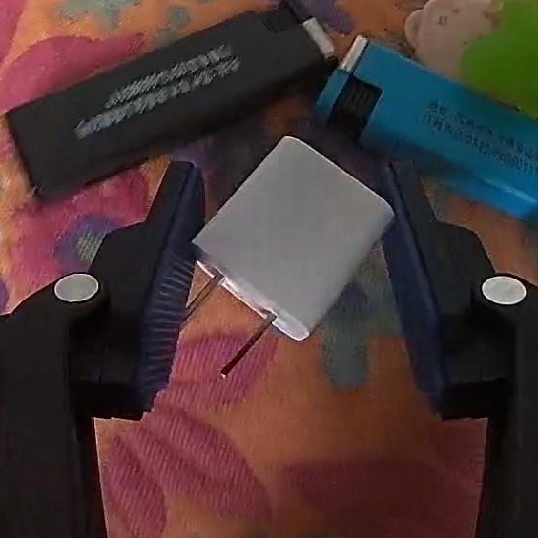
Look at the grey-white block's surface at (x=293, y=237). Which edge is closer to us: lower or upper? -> Lower
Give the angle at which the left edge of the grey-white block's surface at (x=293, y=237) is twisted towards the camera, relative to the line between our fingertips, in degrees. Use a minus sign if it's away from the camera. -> 3
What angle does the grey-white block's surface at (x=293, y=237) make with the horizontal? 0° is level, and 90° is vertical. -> 2 deg
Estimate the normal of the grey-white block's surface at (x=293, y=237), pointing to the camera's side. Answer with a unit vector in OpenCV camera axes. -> x=0.05, y=-0.24, z=-0.97
